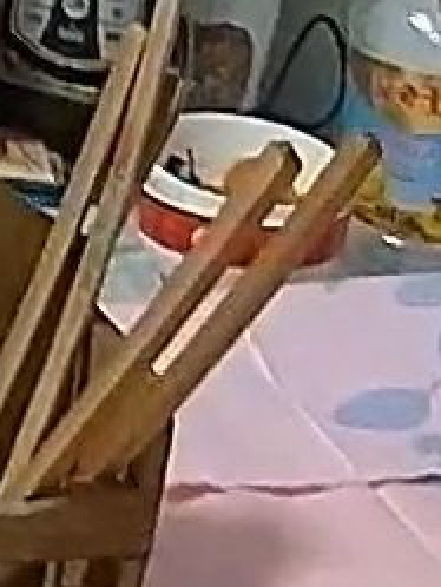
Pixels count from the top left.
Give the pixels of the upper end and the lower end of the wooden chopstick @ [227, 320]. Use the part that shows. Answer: [373, 141] and [71, 492]
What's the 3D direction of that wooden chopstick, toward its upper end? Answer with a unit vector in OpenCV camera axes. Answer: [0.56, -0.61, -0.56]
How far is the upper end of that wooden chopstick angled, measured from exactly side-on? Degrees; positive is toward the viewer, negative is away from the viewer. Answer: 35
